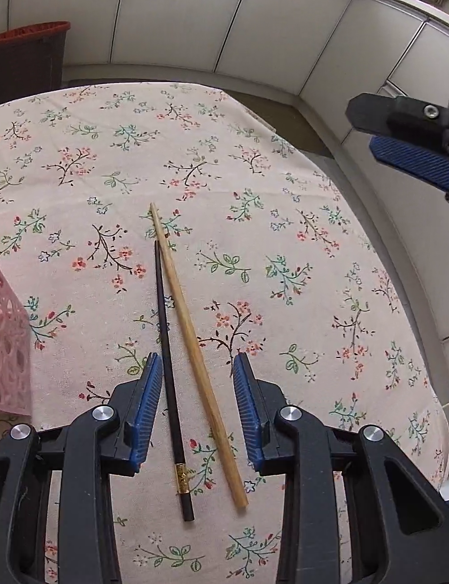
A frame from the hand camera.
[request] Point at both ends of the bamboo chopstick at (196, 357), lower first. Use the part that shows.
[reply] (244, 508) and (152, 203)
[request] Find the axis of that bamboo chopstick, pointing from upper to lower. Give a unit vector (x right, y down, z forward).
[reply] [0.31, 0.89, -0.33]
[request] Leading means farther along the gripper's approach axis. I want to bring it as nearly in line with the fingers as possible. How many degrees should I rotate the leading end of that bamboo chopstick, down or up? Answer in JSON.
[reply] {"turn": "down", "degrees": 53}
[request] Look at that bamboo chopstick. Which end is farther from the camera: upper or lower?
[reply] upper
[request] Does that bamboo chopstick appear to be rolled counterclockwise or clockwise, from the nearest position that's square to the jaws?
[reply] counterclockwise
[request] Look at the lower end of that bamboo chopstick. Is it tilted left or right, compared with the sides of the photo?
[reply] right
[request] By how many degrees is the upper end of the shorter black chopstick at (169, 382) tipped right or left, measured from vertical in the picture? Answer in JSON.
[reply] {"direction": "left", "degrees": 7}
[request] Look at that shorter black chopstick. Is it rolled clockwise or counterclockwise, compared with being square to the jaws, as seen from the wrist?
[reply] counterclockwise
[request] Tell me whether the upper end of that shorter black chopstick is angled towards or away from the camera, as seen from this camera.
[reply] away
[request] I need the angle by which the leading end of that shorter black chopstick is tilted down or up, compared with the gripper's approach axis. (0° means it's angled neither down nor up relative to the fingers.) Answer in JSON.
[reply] {"direction": "up", "degrees": 50}
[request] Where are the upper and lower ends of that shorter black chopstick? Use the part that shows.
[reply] (156, 240) and (189, 521)
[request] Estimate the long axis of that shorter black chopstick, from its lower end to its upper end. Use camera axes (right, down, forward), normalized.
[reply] [-0.17, -0.90, 0.40]
